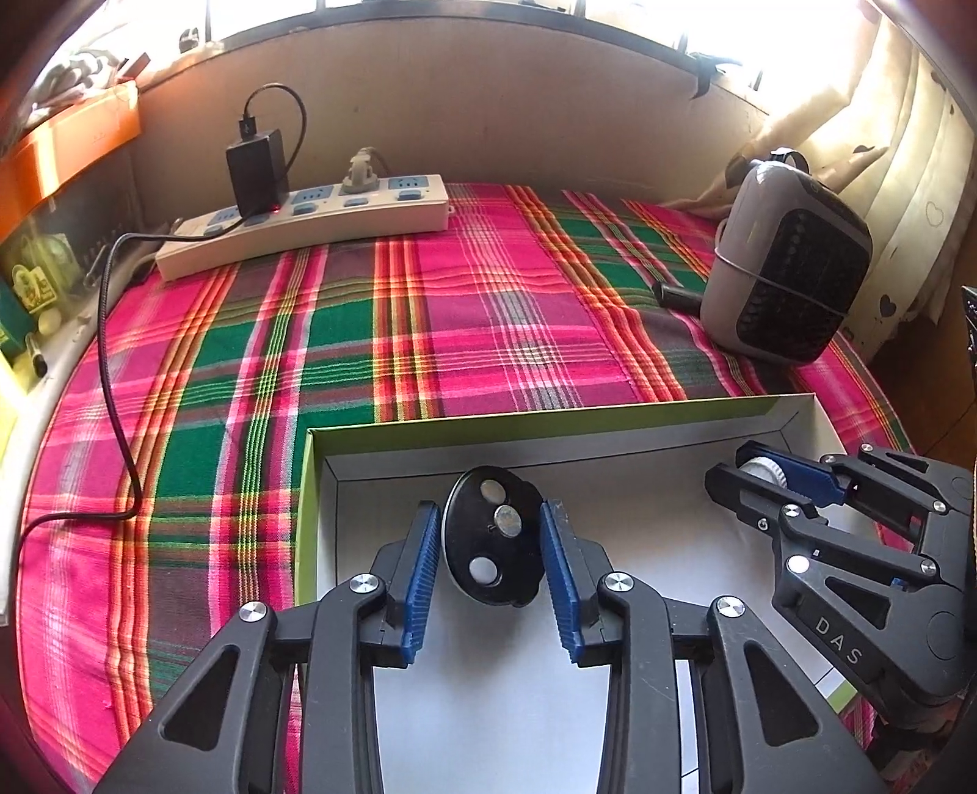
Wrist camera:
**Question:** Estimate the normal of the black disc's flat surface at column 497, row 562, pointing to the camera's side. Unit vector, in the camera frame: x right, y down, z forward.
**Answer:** x=0.42, y=-0.35, z=-0.84

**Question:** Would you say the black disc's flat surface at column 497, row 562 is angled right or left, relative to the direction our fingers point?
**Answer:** right

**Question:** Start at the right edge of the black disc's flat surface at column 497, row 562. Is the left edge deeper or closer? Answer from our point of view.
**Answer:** closer

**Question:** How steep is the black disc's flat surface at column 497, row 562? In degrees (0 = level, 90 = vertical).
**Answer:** 25 deg

